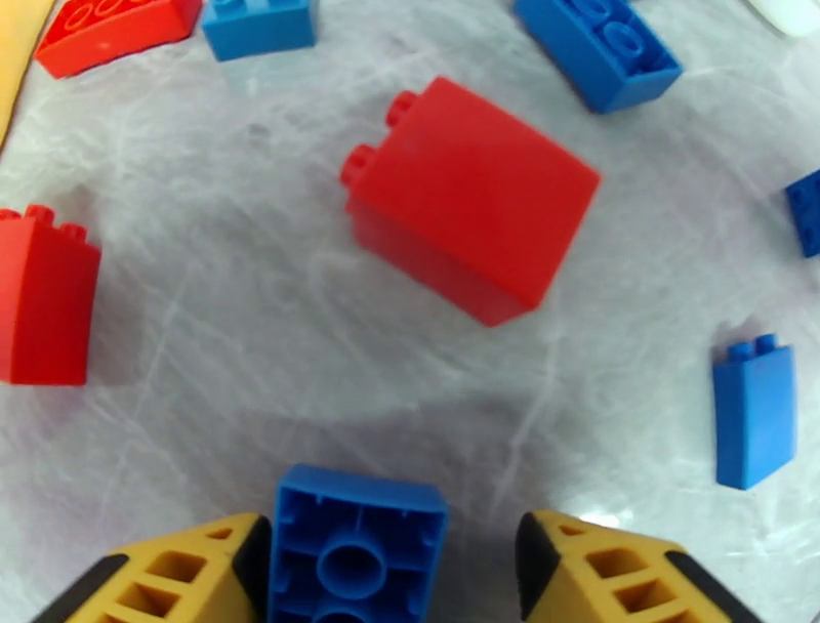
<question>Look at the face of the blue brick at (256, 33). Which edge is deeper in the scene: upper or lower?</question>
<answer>Lower</answer>
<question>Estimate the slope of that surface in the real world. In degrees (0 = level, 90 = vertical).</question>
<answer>88 degrees</answer>
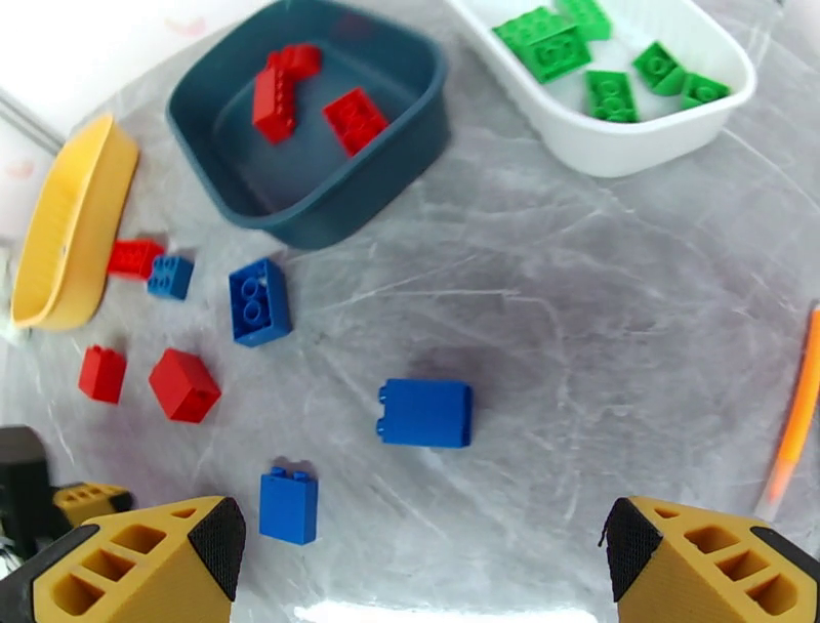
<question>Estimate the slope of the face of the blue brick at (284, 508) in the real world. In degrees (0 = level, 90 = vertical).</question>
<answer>0 degrees</answer>
